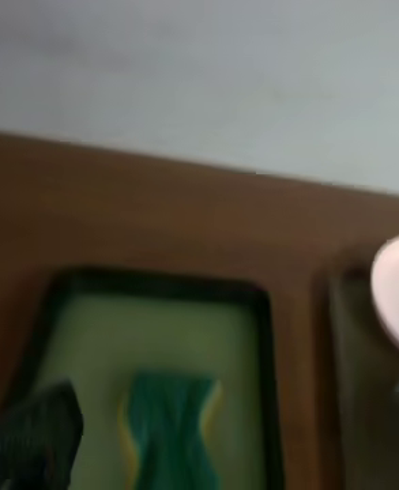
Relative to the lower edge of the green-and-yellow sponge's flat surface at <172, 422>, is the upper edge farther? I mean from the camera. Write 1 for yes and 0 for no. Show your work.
Normal (right, down, forward): [0.05, -0.65, -0.76]
Result: 1
